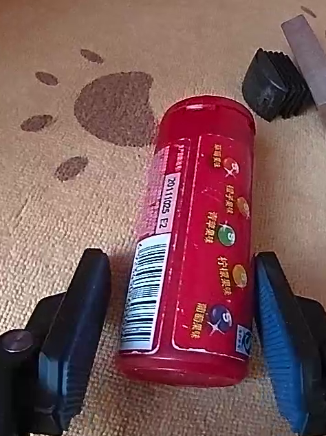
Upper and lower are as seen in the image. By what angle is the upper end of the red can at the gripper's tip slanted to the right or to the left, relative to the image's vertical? 5° right.
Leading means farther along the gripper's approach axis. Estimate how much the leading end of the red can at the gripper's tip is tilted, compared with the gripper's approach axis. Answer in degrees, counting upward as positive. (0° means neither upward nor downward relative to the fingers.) 36
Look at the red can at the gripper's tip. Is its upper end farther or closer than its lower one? Farther.
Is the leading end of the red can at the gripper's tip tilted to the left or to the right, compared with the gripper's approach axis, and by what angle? 7° right.
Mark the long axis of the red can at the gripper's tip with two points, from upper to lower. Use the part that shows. (206, 95) and (182, 385)
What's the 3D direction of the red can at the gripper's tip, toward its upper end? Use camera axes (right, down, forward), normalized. [0.12, -0.86, 0.50]
